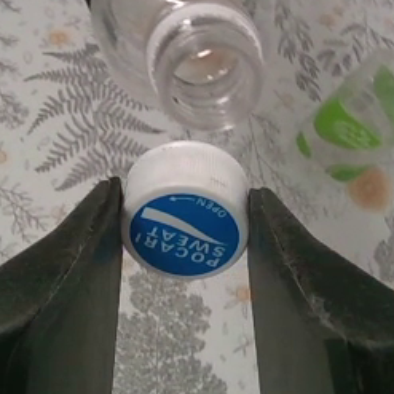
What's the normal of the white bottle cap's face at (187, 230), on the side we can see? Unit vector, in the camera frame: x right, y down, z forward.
x=0.01, y=0.60, z=-0.80
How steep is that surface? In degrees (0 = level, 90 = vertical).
57°
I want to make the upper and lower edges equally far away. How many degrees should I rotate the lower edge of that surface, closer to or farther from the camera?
turn it closer to the camera by 40°
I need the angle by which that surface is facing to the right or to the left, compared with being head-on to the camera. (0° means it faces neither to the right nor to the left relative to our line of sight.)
0°
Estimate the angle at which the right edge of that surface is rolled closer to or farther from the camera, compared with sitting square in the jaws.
farther by 1°
